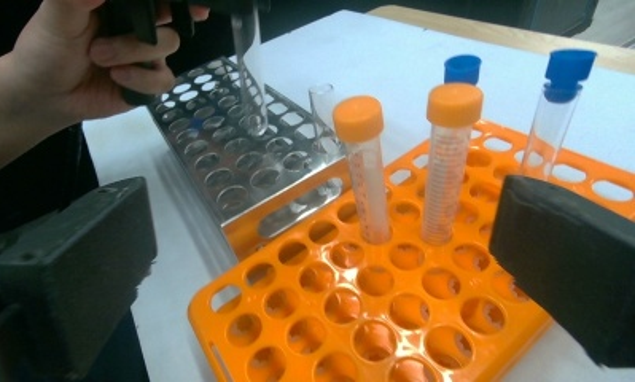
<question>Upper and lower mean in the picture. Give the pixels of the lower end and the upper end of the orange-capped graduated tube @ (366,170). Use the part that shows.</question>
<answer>(379,243) and (354,96)</answer>
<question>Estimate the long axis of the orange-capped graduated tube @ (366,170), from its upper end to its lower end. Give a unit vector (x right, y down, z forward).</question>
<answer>[0.22, 0.68, 0.70]</answer>
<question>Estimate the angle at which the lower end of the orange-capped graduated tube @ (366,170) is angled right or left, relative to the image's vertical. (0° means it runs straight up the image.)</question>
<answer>Right by 10°</answer>
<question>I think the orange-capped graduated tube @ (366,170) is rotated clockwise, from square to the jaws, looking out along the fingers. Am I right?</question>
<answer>No</answer>
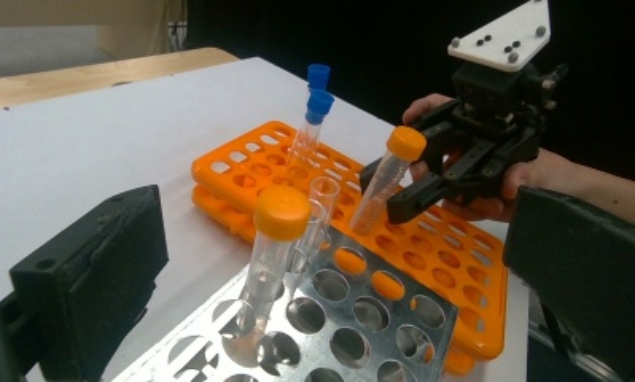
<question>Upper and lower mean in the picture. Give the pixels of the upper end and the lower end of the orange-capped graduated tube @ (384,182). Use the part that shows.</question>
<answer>(414,129) and (356,232)</answer>
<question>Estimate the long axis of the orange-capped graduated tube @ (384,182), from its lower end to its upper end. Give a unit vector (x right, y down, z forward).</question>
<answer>[0.26, -0.69, -0.67]</answer>
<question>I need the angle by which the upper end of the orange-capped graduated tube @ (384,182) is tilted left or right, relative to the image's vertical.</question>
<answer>Right by 29°</answer>
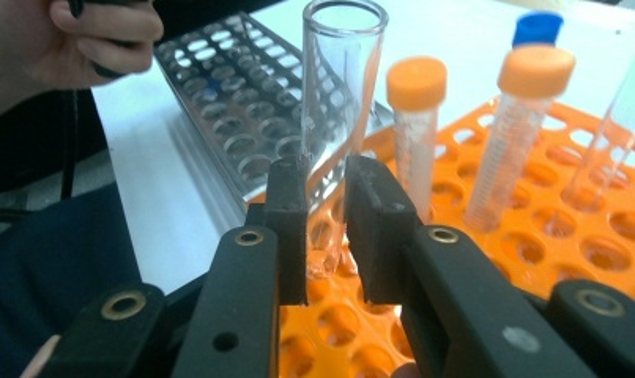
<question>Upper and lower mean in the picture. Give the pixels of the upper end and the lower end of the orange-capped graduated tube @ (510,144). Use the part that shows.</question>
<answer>(546,44) and (478,231)</answer>
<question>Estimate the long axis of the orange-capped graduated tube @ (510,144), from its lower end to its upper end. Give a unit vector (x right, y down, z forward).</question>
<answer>[-0.11, -0.69, -0.72]</answer>
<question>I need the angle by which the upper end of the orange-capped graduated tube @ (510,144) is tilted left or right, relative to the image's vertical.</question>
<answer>Right by 20°</answer>
